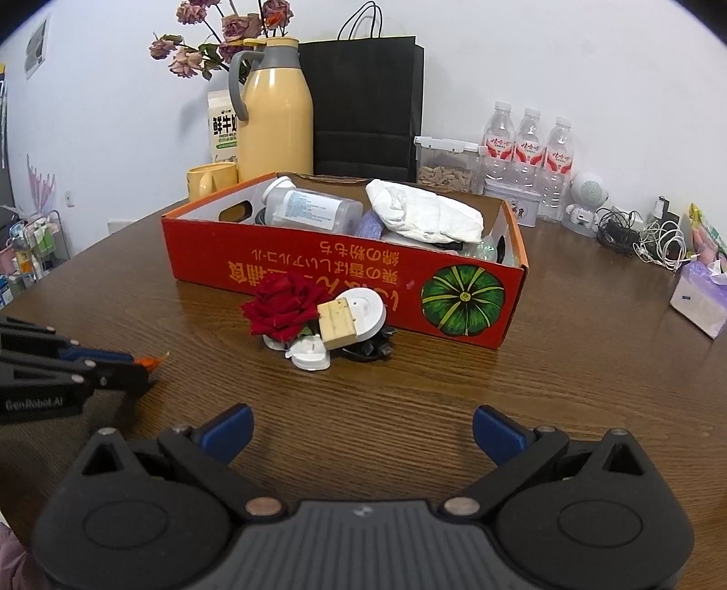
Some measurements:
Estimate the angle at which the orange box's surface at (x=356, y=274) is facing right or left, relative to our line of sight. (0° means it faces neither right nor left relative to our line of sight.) 22 degrees left.
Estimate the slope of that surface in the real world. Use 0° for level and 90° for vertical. 87 degrees.
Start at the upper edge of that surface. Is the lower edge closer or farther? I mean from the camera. Farther.
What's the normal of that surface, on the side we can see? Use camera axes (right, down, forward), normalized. [-0.31, 0.50, -0.80]
